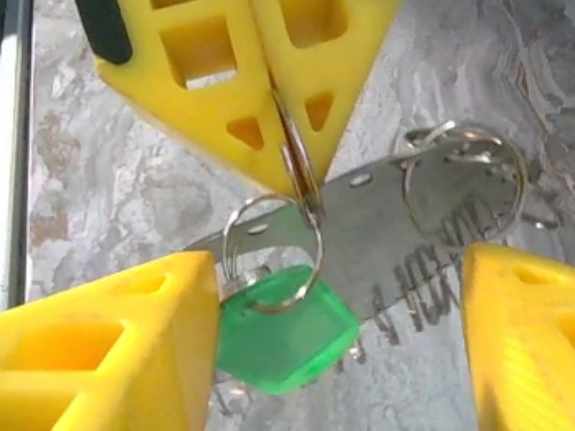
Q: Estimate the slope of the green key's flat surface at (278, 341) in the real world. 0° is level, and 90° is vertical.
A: 35 degrees.
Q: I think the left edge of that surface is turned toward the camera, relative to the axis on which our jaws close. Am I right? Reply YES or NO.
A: YES
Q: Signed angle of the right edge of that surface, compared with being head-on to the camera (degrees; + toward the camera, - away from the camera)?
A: -3
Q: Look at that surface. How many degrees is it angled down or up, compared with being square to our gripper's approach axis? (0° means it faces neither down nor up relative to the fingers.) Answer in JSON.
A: {"direction": "up", "degrees": 28}
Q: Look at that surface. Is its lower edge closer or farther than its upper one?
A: Farther.
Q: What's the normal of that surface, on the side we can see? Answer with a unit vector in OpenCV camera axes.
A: [0.06, 0.23, -0.97]
